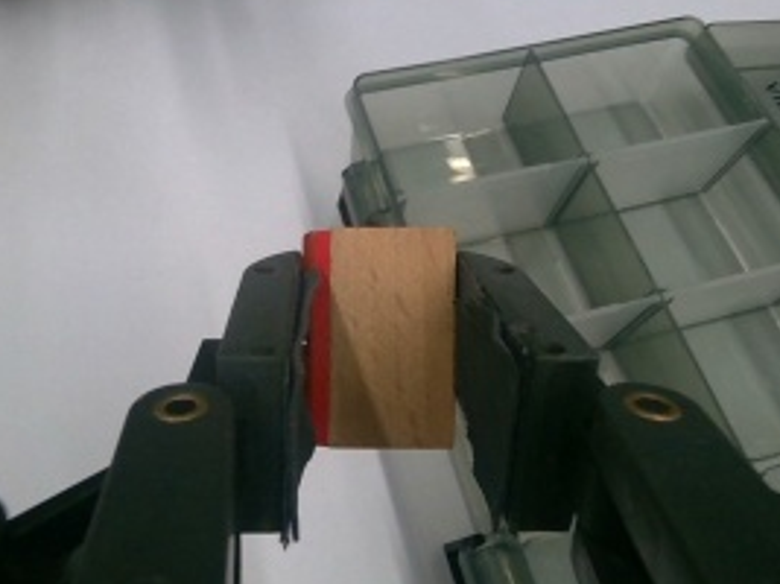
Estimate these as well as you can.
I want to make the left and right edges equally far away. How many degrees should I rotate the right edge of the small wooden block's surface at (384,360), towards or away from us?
Turn it away from us by 1 deg.
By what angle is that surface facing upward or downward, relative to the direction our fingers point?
Upward by 8 deg.
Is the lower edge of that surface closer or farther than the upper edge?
Farther.
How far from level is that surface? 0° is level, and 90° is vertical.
36 deg.
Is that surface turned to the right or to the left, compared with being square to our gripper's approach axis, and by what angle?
To the left by 7 deg.
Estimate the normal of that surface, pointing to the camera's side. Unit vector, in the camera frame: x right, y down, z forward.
(-0.01, 0.20, -0.98)
